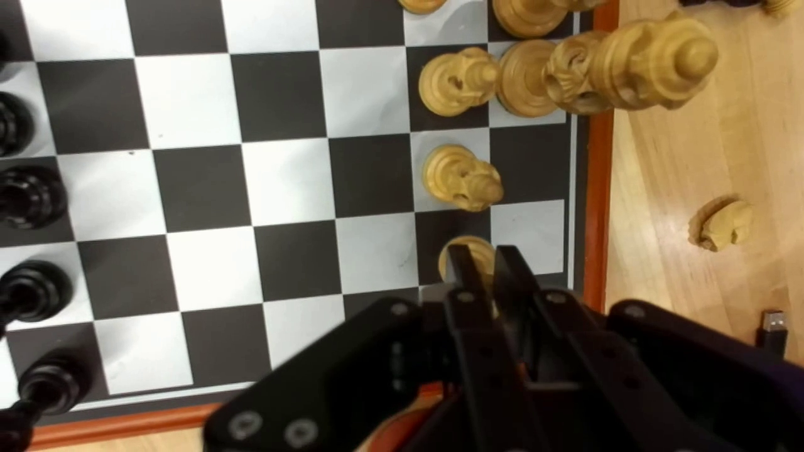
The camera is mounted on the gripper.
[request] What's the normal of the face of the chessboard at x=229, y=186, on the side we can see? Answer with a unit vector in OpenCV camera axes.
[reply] [0.14, 0.21, -0.97]
